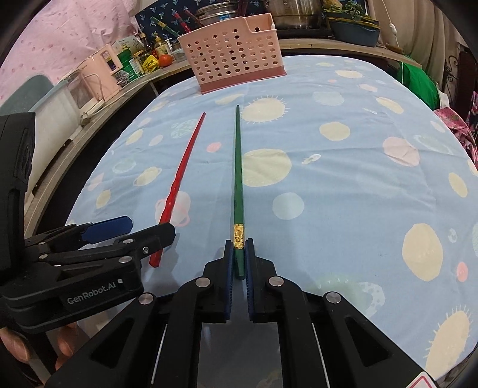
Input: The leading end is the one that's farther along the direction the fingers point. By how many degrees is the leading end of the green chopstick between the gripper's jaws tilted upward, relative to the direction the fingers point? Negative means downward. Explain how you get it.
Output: Ends: upper (237, 104); lower (239, 279)
Axis, lower to upper (right, down, forward): x=-0.01, y=-0.77, z=0.63
Fingers: x=0.01, y=-0.22, z=0.98
Result: 38
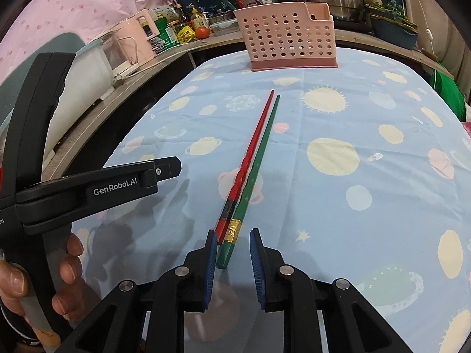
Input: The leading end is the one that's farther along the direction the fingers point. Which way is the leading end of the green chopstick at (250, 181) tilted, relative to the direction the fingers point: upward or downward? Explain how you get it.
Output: Ends: upper (278, 94); lower (219, 268)
Axis, lower to upper (right, down, forward): x=0.31, y=-0.78, z=0.55
Fingers: x=-0.02, y=-0.19, z=0.98
Result: Upward
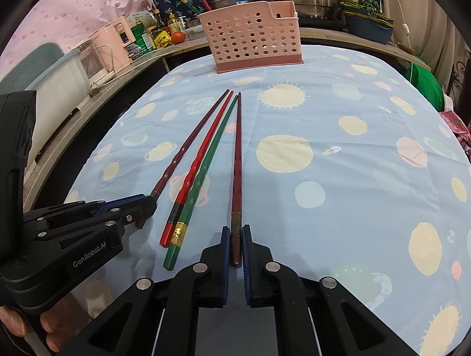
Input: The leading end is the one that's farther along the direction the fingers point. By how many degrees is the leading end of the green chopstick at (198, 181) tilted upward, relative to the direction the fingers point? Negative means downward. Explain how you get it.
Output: Ends: upper (236, 95); lower (167, 269)
Axis, lower to upper (right, down, forward): x=0.22, y=-0.80, z=0.56
Fingers: x=0.01, y=-0.21, z=0.98
Result: 43
